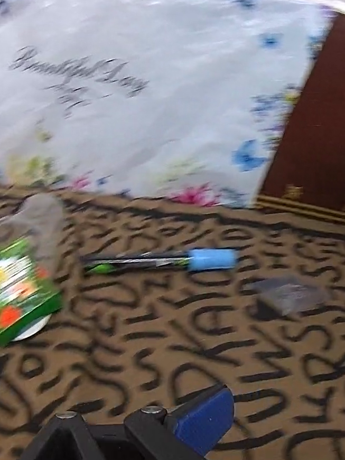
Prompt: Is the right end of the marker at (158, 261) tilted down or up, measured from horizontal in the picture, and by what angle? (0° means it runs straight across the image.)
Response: up by 3 deg

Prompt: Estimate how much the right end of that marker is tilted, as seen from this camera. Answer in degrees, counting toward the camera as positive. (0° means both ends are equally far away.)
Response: -8

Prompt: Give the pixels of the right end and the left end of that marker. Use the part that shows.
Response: (236, 258) and (80, 265)

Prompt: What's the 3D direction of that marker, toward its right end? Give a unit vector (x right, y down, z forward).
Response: [0.99, 0.00, 0.16]

